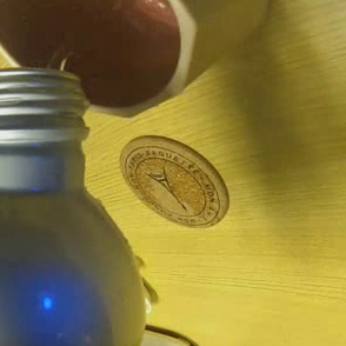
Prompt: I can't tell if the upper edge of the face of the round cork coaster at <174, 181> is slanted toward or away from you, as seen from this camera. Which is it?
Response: Toward

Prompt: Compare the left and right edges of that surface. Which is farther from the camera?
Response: Left

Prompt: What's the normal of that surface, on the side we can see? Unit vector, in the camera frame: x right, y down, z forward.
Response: [-0.54, 0.52, -0.66]

